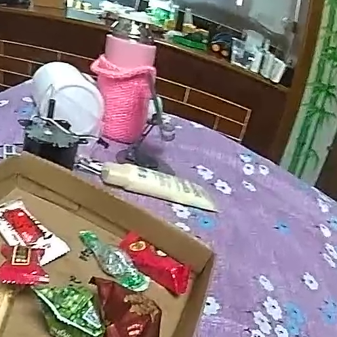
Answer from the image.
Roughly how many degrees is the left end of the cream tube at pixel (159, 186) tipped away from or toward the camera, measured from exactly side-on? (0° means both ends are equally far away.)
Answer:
toward by 23 degrees
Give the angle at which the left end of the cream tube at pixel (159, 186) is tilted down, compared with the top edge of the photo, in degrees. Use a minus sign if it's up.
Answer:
-16
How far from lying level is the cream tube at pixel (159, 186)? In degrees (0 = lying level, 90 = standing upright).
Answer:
2 degrees
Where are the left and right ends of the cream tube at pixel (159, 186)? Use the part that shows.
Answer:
(100, 171) and (218, 204)
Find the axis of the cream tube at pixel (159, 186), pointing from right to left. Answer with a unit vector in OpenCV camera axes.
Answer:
(-0.89, -0.22, -0.39)
